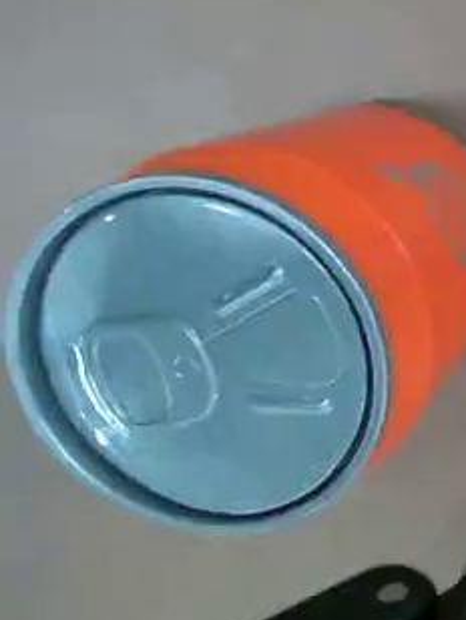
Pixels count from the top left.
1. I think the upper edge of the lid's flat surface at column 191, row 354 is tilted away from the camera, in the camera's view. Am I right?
No
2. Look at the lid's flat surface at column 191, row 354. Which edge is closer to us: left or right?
Right
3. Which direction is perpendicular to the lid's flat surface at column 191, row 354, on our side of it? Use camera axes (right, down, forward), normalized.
[-0.49, 0.34, -0.80]
